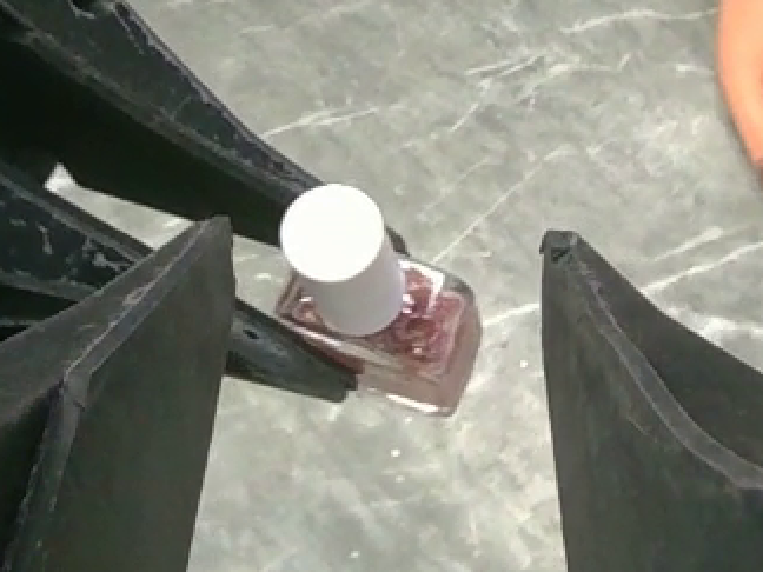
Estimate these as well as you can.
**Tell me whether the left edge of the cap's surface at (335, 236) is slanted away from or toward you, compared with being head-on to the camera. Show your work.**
Normal (right, down, forward): x=-0.11, y=-0.16, z=-0.98
Result: Away from me.

